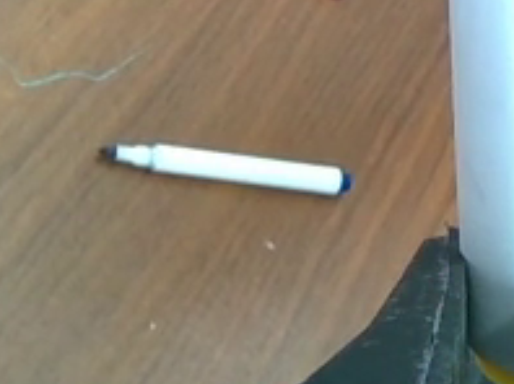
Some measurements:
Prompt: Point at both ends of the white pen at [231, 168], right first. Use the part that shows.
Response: [352, 183] and [102, 152]

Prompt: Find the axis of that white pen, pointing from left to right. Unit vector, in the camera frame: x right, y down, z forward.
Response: x=0.93, y=0.12, z=0.34

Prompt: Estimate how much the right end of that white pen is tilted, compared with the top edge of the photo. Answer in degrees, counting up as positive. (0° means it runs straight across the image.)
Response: -7

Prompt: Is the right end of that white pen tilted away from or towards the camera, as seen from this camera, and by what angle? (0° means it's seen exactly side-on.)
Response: 18° away.

